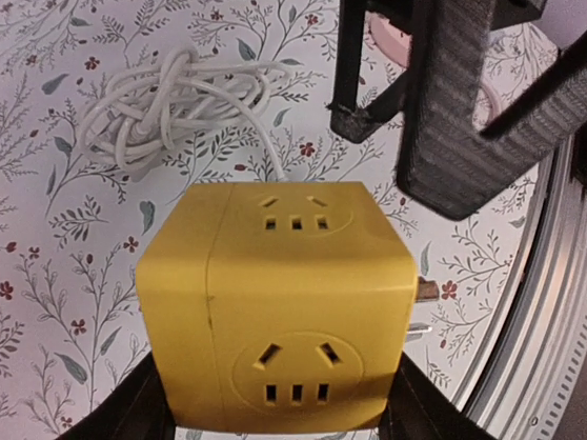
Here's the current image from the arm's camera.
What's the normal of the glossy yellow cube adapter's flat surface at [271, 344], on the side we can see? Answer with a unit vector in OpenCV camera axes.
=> (0.05, 0.39, -0.92)
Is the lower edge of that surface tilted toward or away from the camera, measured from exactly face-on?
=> Away from the camera.
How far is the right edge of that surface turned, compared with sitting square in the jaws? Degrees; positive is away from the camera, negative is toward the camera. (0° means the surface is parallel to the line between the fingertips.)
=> 1
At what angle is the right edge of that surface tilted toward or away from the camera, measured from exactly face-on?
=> 0°.
